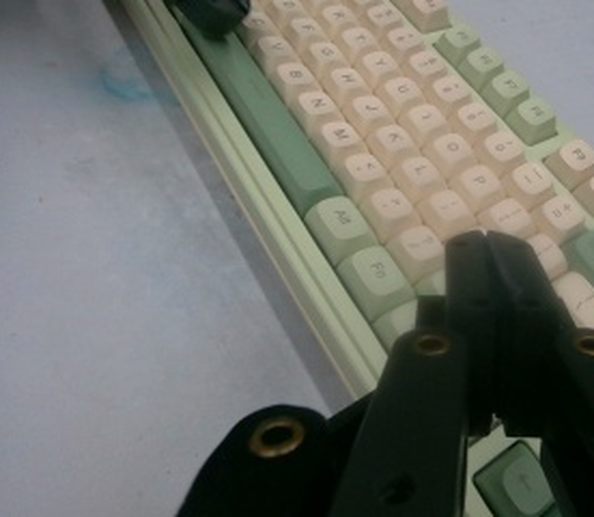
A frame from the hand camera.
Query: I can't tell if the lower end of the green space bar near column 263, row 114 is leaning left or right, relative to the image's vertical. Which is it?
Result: Right
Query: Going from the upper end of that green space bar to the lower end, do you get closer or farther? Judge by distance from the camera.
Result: Closer
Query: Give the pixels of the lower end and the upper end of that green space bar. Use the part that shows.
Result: column 323, row 204 and column 191, row 6
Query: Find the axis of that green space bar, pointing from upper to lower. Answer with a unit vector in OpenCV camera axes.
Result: x=0.44, y=0.75, z=-0.50
